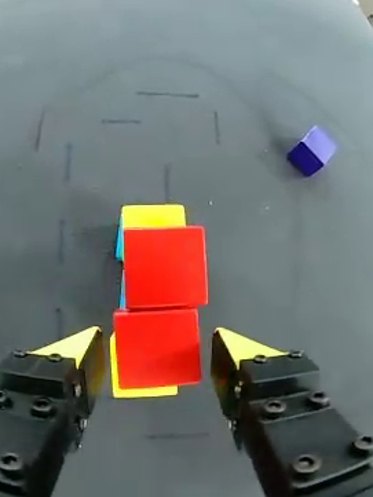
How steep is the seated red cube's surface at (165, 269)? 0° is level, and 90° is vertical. 1 degree
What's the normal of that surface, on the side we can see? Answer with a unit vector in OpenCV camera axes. [0.18, -0.11, -0.98]
